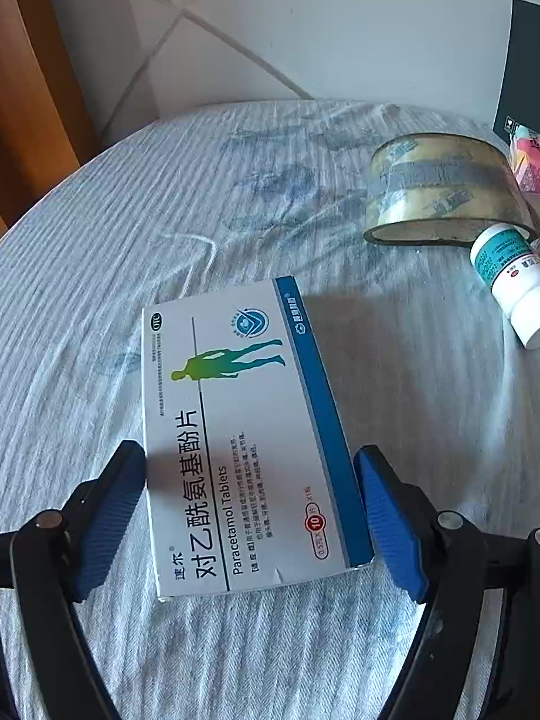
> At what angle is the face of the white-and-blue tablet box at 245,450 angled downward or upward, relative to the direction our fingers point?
upward by 45 deg
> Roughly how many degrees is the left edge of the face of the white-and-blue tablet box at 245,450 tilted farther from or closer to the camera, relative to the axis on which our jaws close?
farther from the camera by 6 deg
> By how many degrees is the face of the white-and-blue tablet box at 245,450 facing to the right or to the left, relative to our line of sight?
to the left by 5 deg
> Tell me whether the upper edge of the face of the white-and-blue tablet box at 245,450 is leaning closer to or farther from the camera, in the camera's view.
farther from the camera
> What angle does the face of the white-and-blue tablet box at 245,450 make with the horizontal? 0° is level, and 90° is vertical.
4 deg
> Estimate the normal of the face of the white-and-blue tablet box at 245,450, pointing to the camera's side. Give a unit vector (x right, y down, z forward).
[-0.03, -0.47, -0.88]
